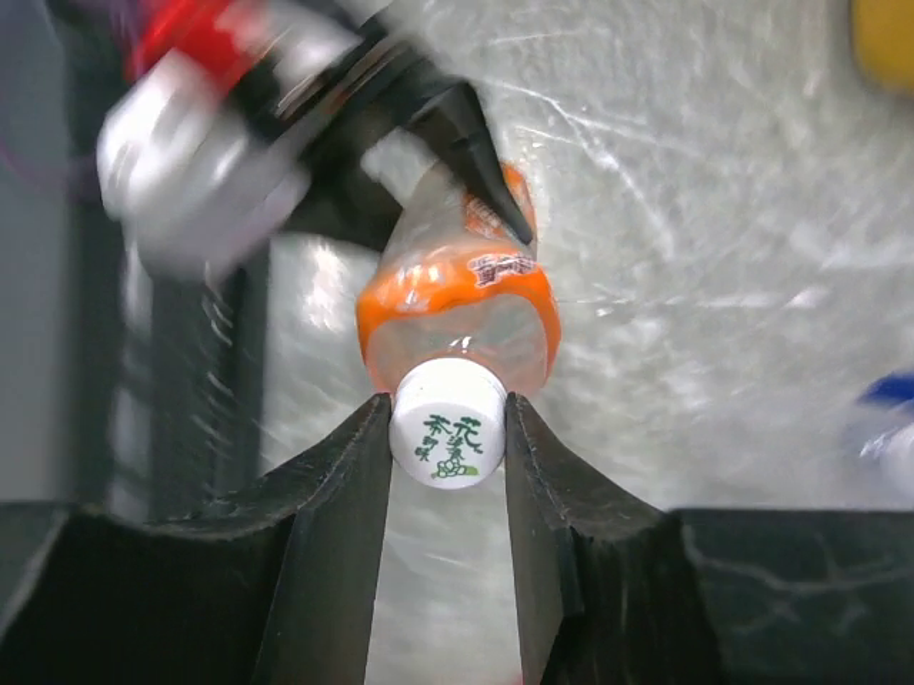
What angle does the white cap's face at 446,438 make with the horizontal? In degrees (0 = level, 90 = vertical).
26 degrees
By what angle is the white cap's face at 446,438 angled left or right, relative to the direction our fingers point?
0 degrees
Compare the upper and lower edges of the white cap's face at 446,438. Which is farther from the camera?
lower
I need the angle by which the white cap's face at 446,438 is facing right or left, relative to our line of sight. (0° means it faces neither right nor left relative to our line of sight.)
left by 3 degrees
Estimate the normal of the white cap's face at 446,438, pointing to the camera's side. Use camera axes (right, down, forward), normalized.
x=-0.02, y=0.37, z=-0.93
